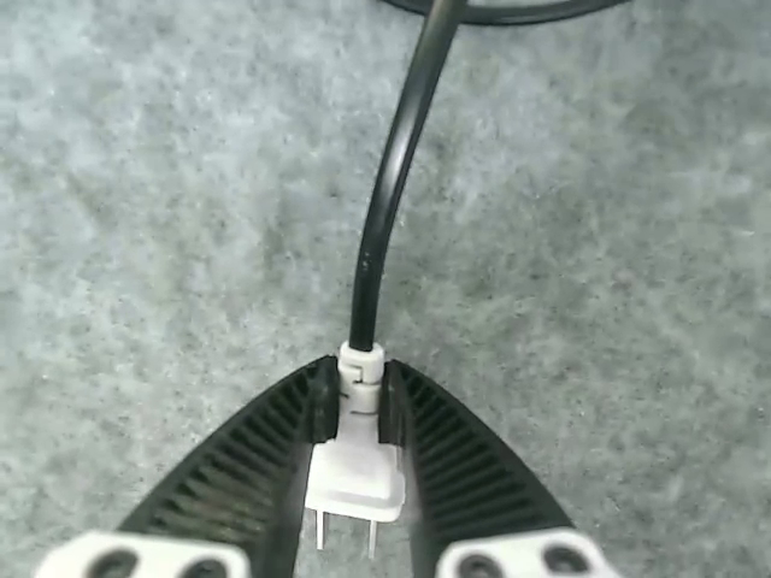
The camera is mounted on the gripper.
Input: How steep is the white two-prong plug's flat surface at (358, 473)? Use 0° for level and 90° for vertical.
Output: 7 deg
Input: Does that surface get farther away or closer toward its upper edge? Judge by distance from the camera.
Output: closer
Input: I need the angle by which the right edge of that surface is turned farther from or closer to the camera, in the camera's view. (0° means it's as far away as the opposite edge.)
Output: closer to the camera by 9 deg
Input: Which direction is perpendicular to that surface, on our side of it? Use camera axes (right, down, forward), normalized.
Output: [-0.09, 0.17, -0.98]
